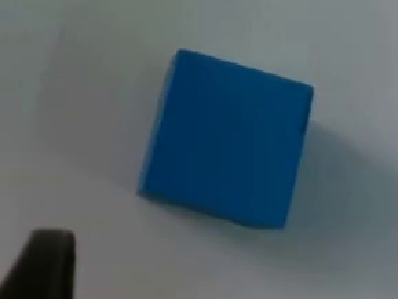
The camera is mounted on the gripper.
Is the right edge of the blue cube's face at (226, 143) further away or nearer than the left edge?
further away
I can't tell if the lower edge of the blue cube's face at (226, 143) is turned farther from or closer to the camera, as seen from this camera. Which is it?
closer
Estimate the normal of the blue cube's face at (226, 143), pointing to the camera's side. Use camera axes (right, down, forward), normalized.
[0.11, -0.14, -0.98]
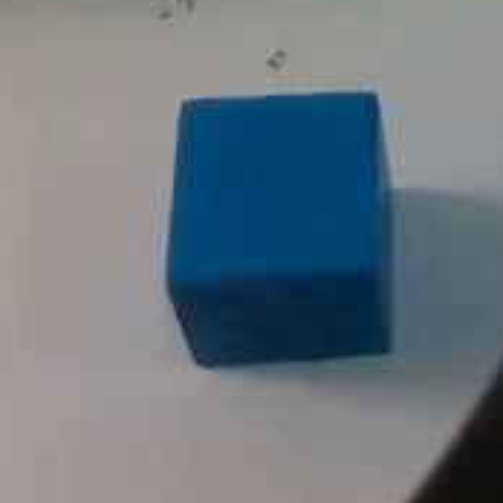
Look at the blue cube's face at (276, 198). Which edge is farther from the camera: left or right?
left
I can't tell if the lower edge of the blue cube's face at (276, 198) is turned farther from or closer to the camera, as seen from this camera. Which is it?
closer
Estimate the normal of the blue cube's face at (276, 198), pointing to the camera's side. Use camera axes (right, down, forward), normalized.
[-0.16, -0.47, -0.87]
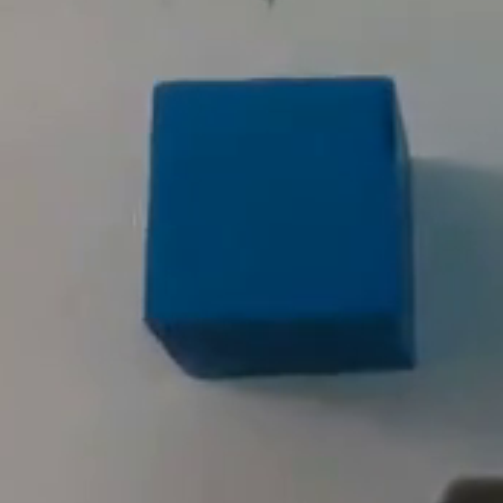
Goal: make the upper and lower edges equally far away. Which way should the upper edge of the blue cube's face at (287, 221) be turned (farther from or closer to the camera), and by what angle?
turn it closer to the camera by 20 degrees
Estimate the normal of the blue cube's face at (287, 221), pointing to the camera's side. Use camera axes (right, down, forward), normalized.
[-0.17, -0.32, -0.93]
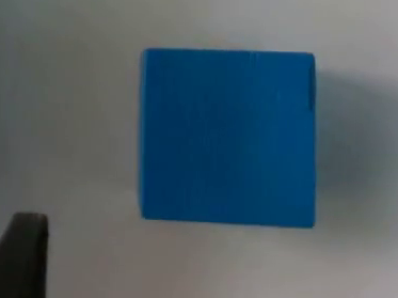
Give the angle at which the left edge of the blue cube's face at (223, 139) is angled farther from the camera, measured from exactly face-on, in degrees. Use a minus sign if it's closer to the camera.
-7
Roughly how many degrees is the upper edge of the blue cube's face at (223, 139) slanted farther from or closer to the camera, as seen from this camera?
closer by 2 degrees
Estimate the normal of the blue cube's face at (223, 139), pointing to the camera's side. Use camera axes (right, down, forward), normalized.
[0.09, 0.04, -1.00]
